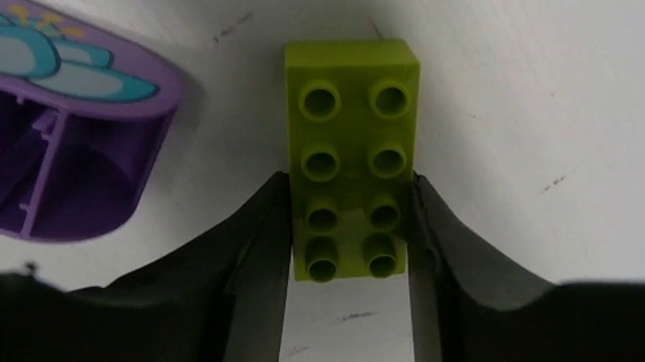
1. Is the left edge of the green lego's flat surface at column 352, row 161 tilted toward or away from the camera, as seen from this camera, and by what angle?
7 degrees toward
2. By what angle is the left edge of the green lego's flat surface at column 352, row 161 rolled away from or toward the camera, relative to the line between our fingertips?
8 degrees toward
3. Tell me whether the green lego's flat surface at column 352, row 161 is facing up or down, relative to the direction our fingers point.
up
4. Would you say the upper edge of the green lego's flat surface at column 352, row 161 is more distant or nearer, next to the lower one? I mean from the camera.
nearer
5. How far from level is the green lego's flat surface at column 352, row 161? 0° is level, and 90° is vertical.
1 degree
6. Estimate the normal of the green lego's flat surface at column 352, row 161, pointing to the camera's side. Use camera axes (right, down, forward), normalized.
x=0.05, y=0.52, z=-0.85
